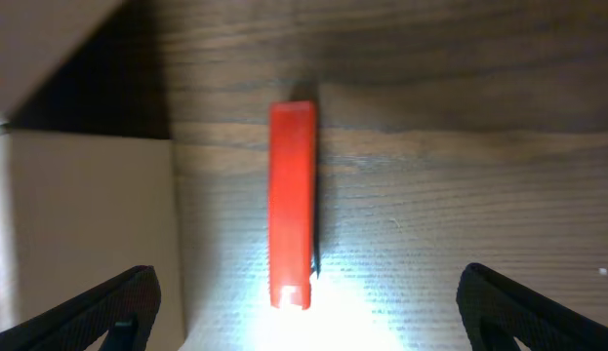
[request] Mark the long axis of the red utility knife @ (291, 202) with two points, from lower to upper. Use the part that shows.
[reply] (287, 308) and (295, 101)
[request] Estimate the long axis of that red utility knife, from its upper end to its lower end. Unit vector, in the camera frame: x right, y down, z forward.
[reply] x=-0.04, y=1.00, z=-0.02
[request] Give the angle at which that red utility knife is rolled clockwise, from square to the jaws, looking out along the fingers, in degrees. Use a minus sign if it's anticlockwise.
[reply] 2
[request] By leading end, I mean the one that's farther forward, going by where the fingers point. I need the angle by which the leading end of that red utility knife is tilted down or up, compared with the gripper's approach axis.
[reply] Up by 64°.
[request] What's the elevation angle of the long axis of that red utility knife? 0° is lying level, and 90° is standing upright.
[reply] 7°.
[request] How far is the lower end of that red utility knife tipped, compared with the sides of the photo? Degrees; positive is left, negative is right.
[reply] 2
